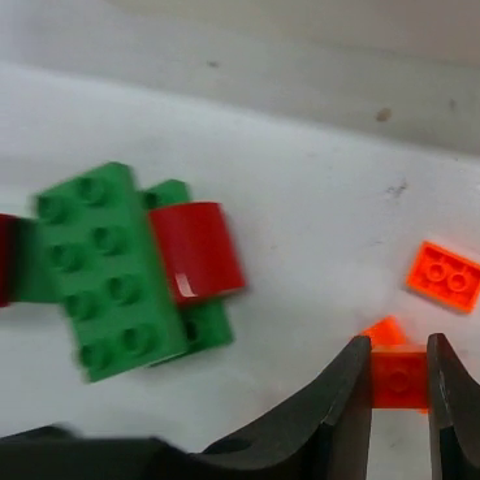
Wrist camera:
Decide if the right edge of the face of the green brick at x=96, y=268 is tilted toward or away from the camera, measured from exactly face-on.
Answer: Toward.
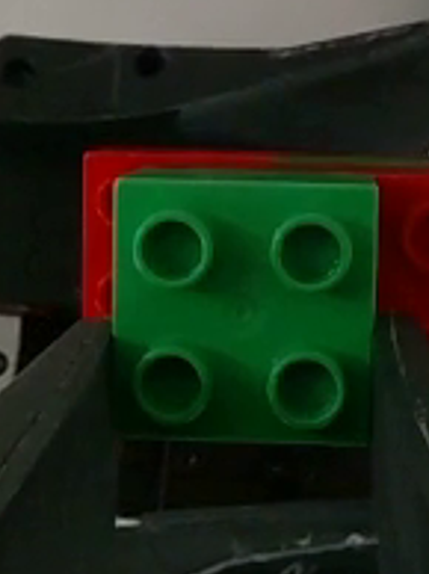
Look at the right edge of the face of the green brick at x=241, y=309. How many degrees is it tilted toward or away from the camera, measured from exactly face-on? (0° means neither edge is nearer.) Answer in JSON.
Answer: {"direction": "toward", "degrees": 2}
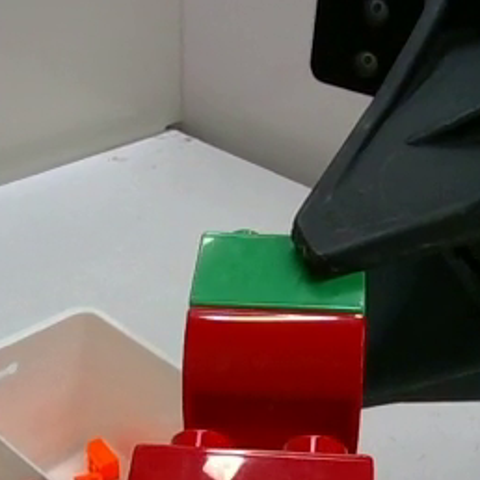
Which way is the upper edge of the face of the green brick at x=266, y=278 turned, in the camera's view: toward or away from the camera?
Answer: Away.
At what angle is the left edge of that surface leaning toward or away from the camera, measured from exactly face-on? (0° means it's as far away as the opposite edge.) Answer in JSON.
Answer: {"direction": "away", "degrees": 5}
